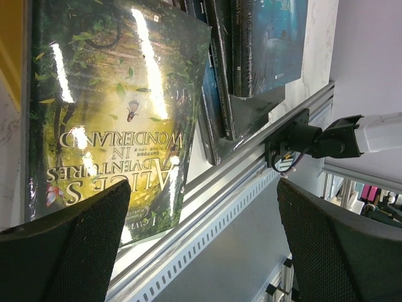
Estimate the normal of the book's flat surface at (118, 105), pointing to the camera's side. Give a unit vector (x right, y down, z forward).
[0.73, 0.27, -0.63]

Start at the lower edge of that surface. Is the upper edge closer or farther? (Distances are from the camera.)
Closer.

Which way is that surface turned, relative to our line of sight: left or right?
Right.

